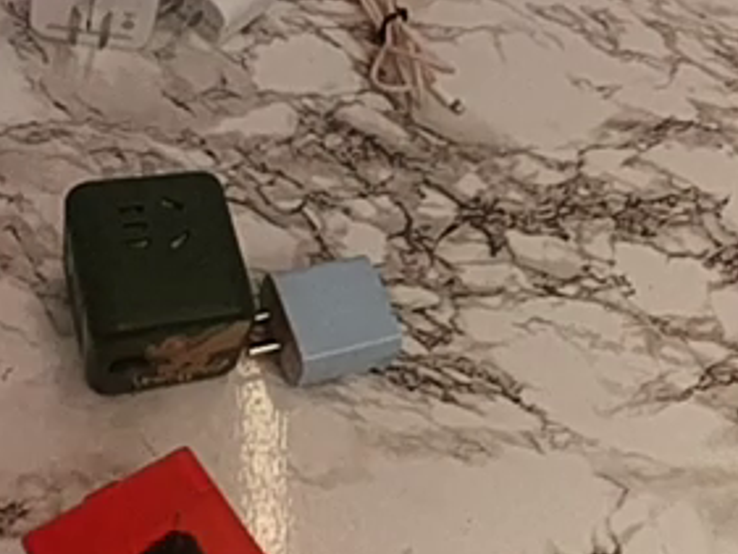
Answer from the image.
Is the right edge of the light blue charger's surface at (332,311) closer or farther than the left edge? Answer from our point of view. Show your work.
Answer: Normal (right, down, forward): (0.29, -0.45, -0.85)
Result: farther
